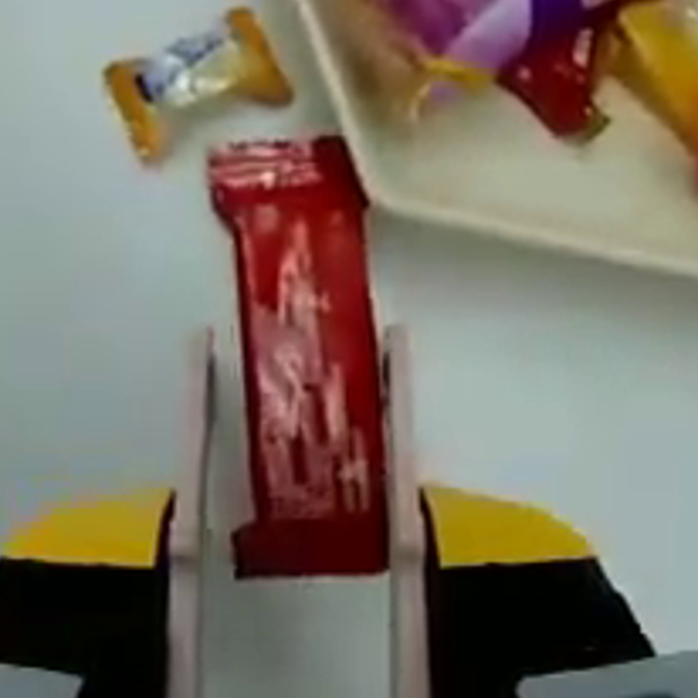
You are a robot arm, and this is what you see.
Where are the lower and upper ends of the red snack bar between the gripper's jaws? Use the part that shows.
<325, 577> and <298, 139>

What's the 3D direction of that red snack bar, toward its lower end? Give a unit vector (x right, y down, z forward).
(0.08, 0.97, -0.24)

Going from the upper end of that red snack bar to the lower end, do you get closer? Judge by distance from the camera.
Yes.

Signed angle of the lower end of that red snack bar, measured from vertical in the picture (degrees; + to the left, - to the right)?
-3

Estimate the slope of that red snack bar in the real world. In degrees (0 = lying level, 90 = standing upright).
4°.

